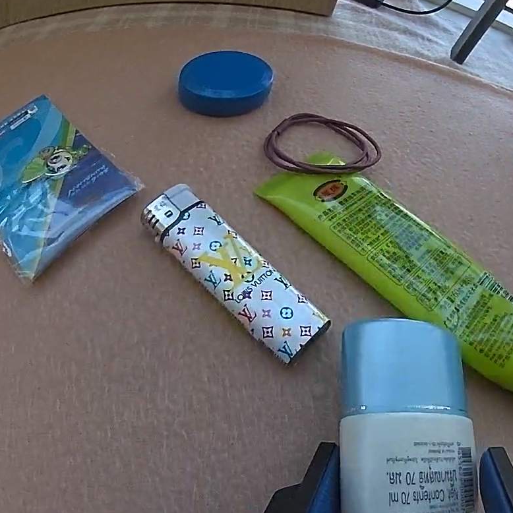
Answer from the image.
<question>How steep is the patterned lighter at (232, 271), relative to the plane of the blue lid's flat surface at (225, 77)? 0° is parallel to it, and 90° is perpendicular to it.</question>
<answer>1 degree</answer>
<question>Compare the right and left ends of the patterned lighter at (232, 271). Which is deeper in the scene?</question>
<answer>left</answer>
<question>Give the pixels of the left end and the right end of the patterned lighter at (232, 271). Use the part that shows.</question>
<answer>(156, 194) and (311, 347)</answer>
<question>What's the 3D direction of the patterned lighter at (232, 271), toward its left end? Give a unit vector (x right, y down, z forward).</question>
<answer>x=-0.68, y=-0.64, z=0.34</answer>
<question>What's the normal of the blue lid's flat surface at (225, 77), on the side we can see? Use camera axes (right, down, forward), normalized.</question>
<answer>x=0.10, y=-0.52, z=-0.85</answer>
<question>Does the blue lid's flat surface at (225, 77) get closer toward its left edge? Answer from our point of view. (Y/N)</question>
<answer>Y</answer>
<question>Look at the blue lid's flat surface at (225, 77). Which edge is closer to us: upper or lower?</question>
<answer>lower</answer>
